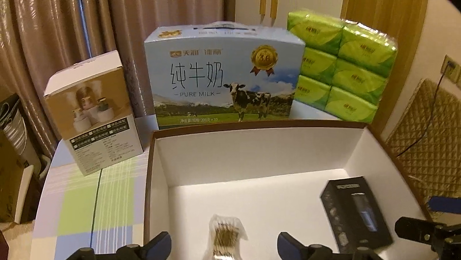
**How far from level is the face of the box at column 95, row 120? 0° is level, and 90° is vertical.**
89 degrees

